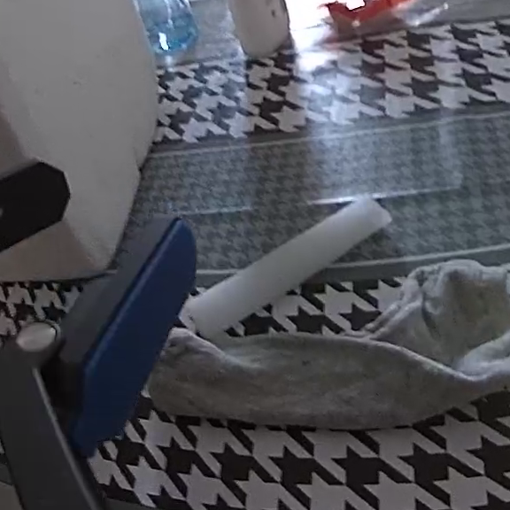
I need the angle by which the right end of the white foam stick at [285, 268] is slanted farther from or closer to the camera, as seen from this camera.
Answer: 8 deg farther
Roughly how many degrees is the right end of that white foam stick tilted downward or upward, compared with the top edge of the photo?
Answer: 32 deg up
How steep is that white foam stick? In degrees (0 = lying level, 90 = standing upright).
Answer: 0 deg
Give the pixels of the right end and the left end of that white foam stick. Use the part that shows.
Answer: [383, 204] and [186, 328]
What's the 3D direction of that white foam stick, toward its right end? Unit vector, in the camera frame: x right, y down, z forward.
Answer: (0.85, -0.52, 0.10)
